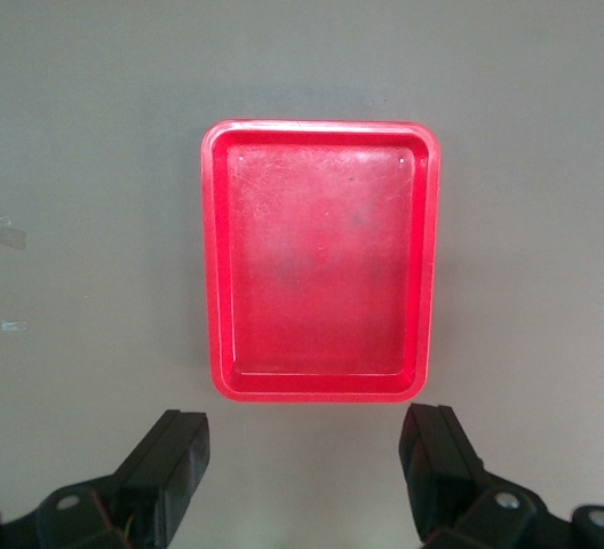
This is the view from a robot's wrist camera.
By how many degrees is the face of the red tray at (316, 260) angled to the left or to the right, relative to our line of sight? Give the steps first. Normal (right, down, forward): [-0.06, 0.20, -0.98]
Result: 1 degree to the left
